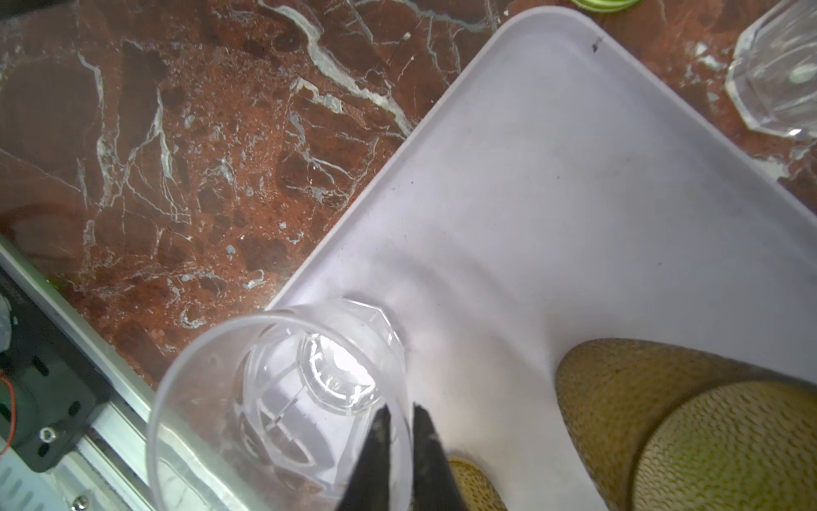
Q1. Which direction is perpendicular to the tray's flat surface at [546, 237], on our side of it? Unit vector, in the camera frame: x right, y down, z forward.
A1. x=-0.06, y=0.01, z=-1.00

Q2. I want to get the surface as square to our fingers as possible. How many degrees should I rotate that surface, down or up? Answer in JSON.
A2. {"turn": "down", "degrees": 25}

